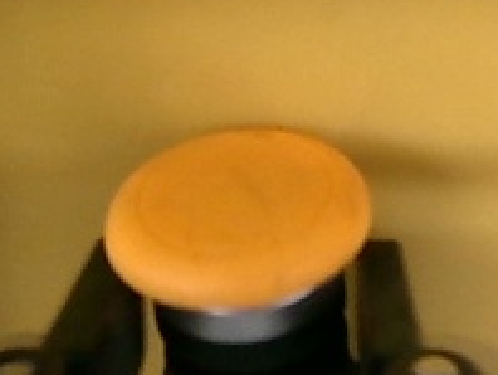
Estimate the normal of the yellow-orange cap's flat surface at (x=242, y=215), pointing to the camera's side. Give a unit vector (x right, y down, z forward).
[-0.06, -0.73, -0.68]
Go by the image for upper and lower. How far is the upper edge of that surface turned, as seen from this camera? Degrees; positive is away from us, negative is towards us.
46
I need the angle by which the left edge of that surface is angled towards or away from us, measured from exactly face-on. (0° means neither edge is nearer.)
Away from us by 5 degrees
